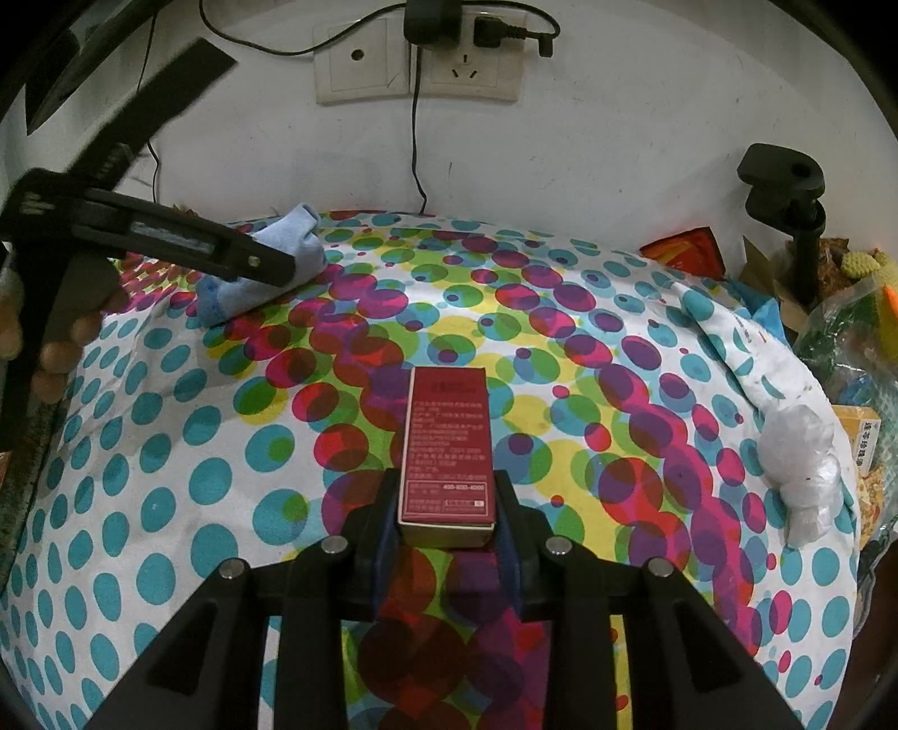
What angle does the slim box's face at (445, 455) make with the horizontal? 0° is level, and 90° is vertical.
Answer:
0 degrees
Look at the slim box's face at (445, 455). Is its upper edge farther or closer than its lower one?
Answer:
Farther
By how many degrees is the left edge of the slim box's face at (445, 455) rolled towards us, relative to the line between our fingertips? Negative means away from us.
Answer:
1
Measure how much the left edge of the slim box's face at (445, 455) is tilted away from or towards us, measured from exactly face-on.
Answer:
2 degrees towards us
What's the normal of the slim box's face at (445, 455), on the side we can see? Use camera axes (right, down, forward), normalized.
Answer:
(0.03, -0.68, -0.73)
